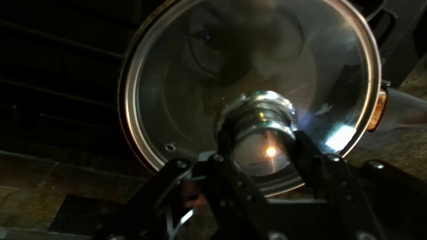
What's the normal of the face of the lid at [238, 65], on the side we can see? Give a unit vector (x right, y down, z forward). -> [0.07, 0.54, -0.84]
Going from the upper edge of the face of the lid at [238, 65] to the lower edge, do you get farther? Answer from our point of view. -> Yes.
